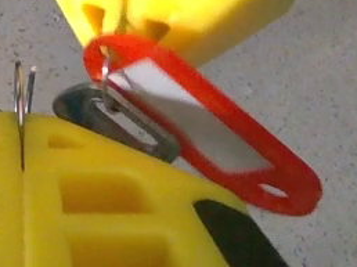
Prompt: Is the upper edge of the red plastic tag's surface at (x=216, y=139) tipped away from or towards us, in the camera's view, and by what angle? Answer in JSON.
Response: {"direction": "towards", "degrees": 50}

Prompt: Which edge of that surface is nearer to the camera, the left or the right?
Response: The right edge

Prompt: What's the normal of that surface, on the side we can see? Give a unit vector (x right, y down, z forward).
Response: x=-0.35, y=0.73, z=-0.59

